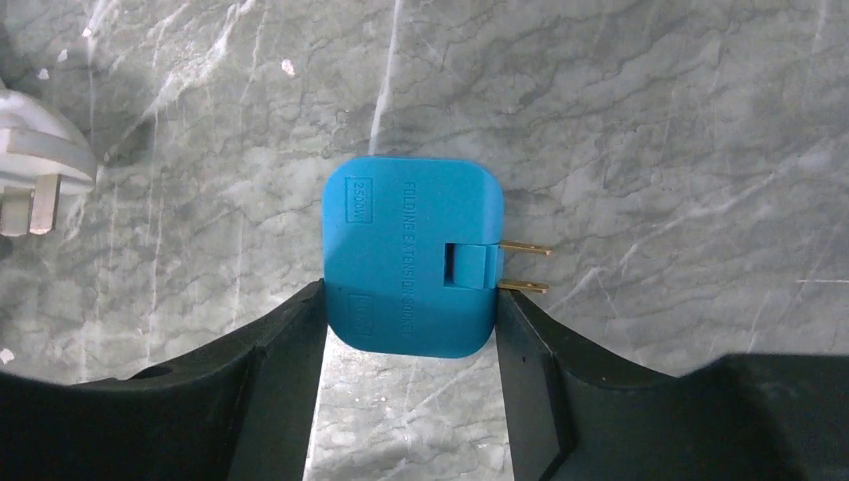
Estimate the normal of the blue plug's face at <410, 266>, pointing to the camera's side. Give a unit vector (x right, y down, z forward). x=-0.12, y=0.17, z=-0.98
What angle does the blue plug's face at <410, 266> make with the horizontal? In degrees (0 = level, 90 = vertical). 3°
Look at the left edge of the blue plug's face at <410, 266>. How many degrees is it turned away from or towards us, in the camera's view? 9° away
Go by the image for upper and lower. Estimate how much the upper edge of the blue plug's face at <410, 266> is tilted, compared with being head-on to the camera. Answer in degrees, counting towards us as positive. 13
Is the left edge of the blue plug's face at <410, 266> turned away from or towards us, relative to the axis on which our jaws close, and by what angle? 6° away
